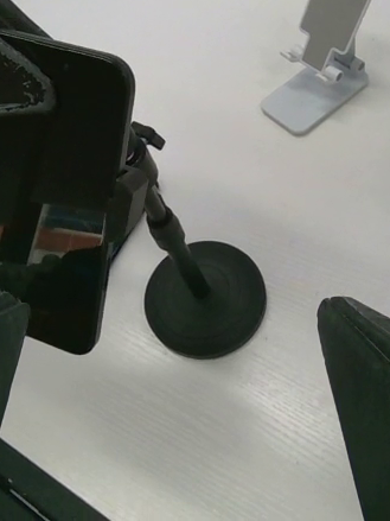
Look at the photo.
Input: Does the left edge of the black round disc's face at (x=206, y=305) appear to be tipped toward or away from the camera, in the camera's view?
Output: away
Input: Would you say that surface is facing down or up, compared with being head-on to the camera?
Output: up
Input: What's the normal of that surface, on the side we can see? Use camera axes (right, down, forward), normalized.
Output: (-0.19, -0.44, -0.88)
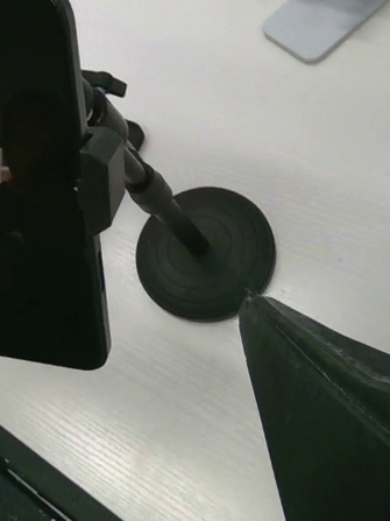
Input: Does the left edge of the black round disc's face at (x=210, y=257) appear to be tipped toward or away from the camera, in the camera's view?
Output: away
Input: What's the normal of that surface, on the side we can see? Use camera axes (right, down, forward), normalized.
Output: (-0.17, -0.28, -0.95)
